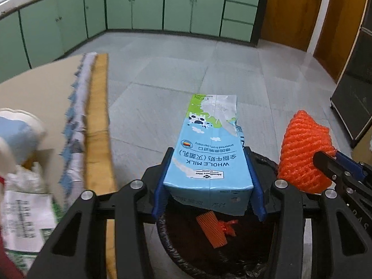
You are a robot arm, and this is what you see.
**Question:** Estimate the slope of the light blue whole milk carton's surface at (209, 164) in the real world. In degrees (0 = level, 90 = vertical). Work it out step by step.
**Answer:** Normal (right, down, forward): x=-0.04, y=-0.82, z=-0.57
Up: x=0.02, y=-0.62, z=-0.78
Result: 17°

